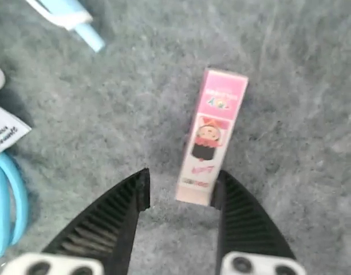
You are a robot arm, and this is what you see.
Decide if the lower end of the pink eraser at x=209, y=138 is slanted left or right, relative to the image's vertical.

left

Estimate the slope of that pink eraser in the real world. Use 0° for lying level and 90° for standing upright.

6 degrees

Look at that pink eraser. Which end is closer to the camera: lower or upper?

the upper end

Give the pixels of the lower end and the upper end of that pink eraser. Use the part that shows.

x=190, y=203 and x=229, y=71

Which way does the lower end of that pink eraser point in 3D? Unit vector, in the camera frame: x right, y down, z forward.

(-0.21, 0.90, 0.39)

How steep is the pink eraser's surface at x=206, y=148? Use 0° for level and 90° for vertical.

8 degrees

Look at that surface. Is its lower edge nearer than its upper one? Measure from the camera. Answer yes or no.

no

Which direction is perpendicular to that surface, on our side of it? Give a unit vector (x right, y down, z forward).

(-0.08, 0.38, -0.92)

